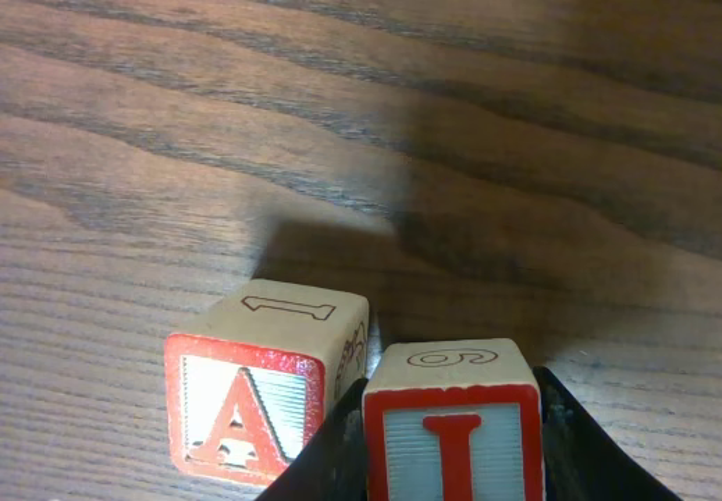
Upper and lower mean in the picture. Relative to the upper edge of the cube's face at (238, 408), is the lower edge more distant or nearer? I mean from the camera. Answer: More distant.
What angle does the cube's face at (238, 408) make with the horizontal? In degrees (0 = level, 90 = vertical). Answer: 3°.
